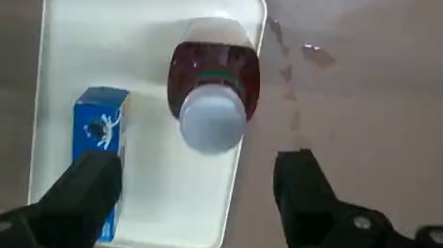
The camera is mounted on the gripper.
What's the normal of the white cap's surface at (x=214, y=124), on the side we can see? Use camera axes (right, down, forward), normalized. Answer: (0.01, 0.35, -0.94)
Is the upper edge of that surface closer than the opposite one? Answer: Yep.
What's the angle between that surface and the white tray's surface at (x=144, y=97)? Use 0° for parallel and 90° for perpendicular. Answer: 2°.
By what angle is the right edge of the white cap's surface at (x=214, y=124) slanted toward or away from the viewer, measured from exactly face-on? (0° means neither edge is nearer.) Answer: 1° toward.
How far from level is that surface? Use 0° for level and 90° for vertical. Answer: 2°.
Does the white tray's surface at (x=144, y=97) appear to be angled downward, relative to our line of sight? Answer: Yep.
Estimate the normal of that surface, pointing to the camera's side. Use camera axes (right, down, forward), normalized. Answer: (0.02, 0.39, -0.92)
